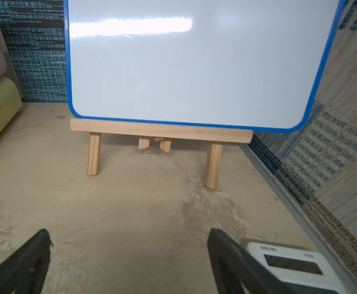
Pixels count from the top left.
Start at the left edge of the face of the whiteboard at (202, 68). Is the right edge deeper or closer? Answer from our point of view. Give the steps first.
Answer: Normal (right, down, forward): x=0.20, y=0.28, z=-0.94
Result: Deeper
